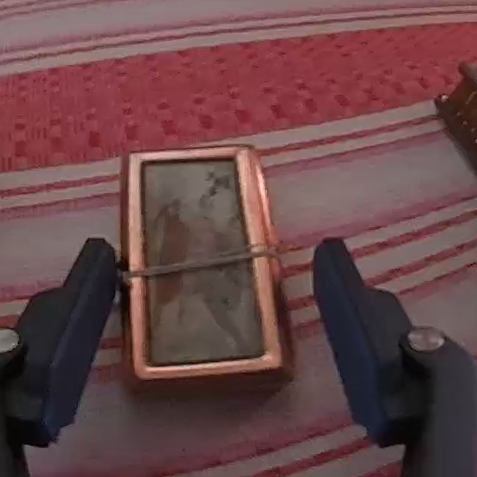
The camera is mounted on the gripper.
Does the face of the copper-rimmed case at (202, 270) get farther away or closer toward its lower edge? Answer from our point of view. closer
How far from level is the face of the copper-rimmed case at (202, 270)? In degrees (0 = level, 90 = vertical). 3 degrees
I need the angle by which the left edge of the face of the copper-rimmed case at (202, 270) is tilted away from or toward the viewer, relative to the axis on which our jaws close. 0 degrees
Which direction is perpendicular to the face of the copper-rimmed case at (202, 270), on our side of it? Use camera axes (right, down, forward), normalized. [0.05, -0.45, -0.89]
